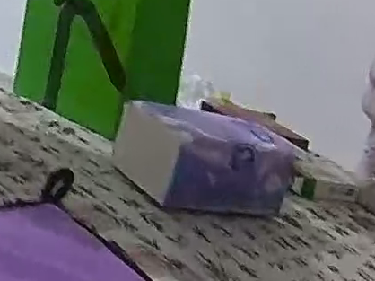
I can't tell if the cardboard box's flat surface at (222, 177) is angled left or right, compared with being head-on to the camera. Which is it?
Right
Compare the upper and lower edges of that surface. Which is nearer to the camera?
The upper edge
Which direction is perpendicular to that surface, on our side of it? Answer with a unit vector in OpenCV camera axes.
[0.54, 0.32, -0.78]
